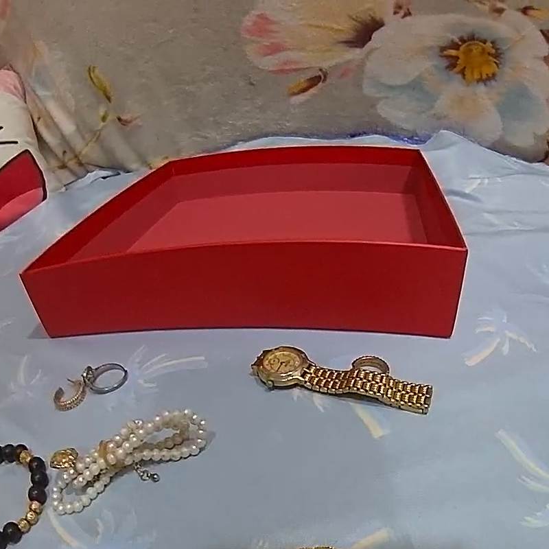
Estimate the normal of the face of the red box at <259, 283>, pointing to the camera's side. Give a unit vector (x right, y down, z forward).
(-0.19, 0.48, -0.86)

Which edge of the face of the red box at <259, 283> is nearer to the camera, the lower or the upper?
The upper edge

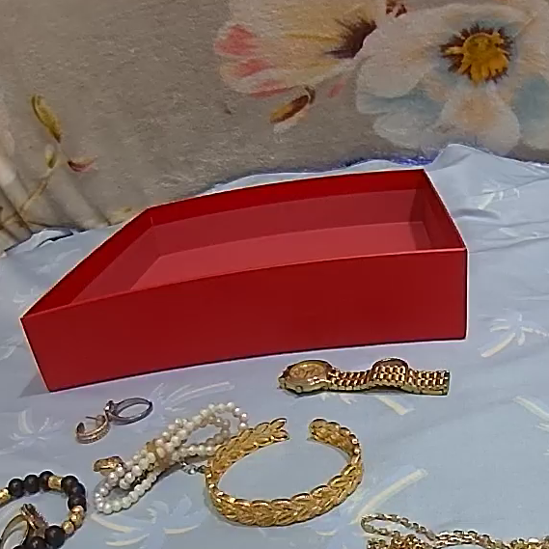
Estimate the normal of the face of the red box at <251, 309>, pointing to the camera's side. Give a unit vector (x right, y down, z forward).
(-0.12, 0.34, -0.93)

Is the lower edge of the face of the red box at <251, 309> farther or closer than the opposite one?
Farther

